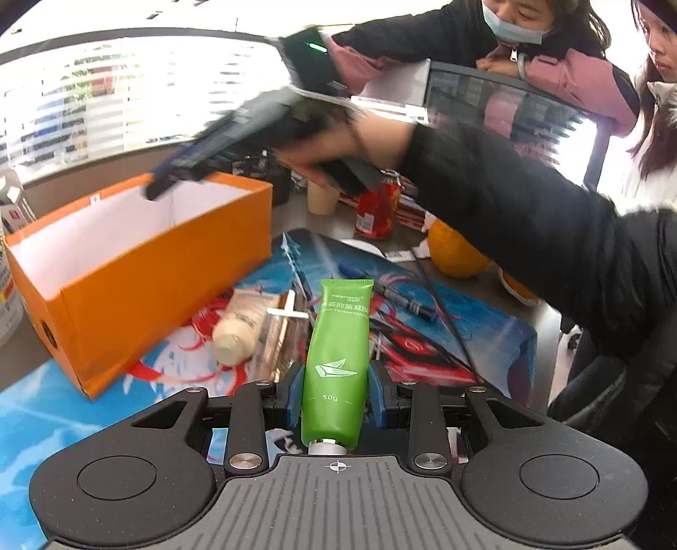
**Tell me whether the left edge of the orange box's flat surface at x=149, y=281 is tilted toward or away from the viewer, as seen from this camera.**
toward

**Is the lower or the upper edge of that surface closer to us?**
upper

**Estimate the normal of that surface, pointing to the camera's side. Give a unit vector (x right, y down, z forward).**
x=0.91, y=0.31, z=-0.26

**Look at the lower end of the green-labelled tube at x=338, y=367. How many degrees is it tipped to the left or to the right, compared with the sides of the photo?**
left by 6°

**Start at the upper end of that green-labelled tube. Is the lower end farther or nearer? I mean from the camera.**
nearer

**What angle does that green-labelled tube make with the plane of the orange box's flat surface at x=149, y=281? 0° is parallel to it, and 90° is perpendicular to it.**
18°

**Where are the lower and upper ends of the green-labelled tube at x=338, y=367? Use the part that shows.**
x=328, y=456 and x=347, y=277

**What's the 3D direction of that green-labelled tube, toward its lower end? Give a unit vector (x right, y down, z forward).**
x=-0.09, y=0.63, z=-0.77

